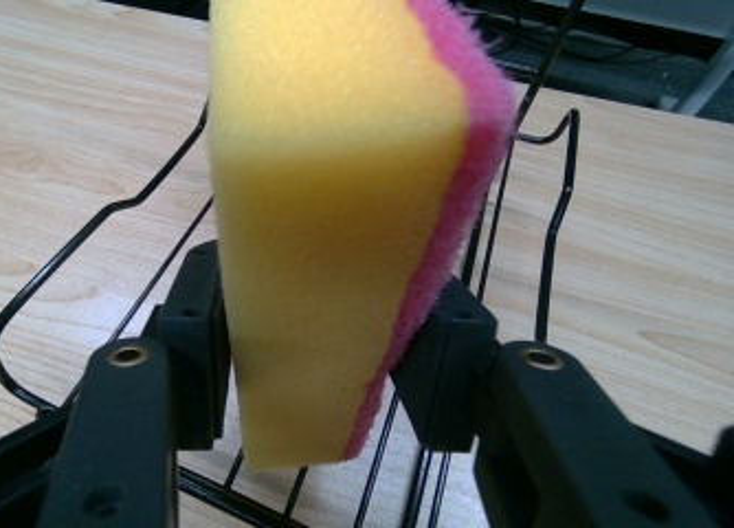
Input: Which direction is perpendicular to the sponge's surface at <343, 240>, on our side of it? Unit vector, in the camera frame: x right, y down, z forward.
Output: (0.07, 0.79, -0.61)
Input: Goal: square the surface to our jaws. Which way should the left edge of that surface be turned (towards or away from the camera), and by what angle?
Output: turn it towards the camera by 3°
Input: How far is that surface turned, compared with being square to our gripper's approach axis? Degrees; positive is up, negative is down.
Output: -35
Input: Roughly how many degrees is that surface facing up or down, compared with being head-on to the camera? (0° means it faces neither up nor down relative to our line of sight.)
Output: down by 50°
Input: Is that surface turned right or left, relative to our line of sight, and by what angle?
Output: right by 4°
